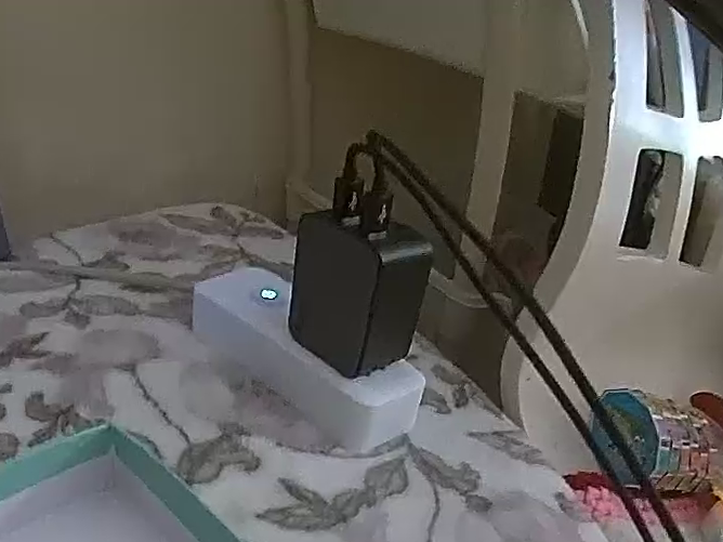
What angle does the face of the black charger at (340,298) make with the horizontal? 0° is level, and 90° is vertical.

88 degrees

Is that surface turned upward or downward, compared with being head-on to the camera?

Down

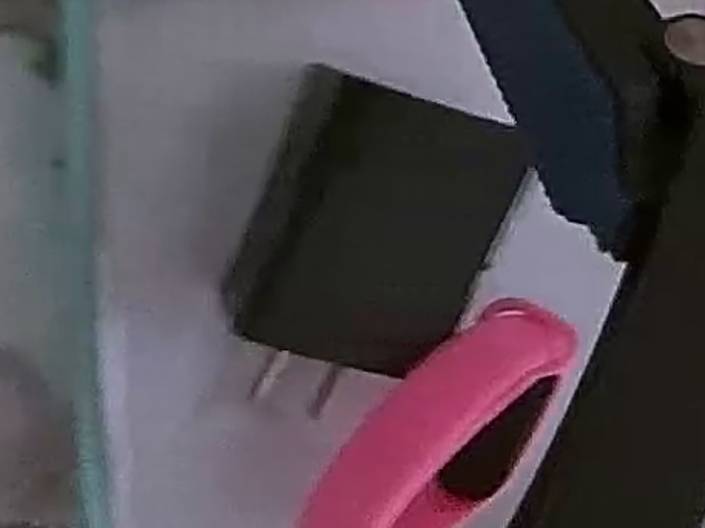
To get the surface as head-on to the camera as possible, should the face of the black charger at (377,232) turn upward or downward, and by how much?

Turn it 18 degrees up

